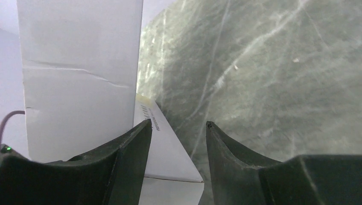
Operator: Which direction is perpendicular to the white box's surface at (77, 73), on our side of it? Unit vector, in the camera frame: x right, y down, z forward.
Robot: x=0.30, y=0.25, z=-0.92
